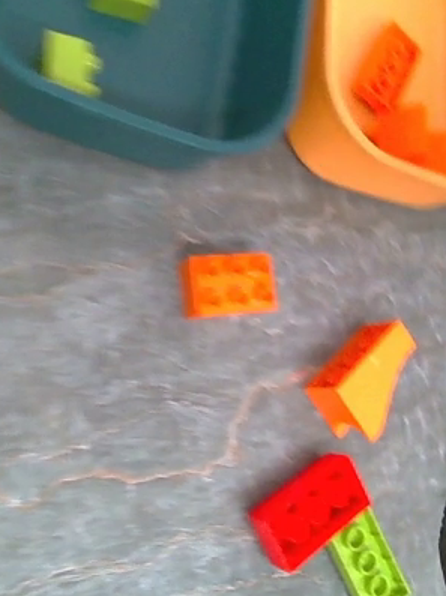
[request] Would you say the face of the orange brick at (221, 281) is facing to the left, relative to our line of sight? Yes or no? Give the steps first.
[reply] Normal (right, down, forward): x=0.43, y=-0.19, z=-0.88
Result: No.
